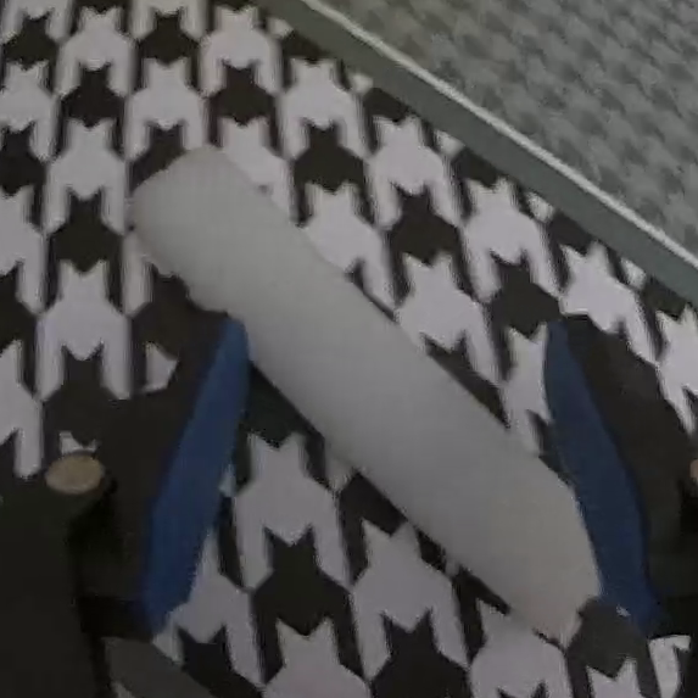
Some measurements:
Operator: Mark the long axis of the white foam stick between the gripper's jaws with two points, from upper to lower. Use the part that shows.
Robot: (164,166) and (595,604)
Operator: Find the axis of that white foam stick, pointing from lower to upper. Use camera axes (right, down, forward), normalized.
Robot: (-0.68, -0.72, 0.15)
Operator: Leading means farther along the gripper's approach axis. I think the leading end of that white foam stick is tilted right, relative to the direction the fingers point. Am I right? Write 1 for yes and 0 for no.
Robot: 0
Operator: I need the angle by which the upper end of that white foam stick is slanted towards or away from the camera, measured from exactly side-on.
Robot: 6° away
